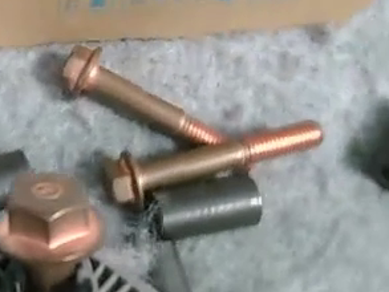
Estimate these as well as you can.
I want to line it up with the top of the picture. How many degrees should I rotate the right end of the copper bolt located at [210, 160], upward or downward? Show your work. Ends: right [321, 130]; left [109, 188]
Result: turn it 15 degrees down
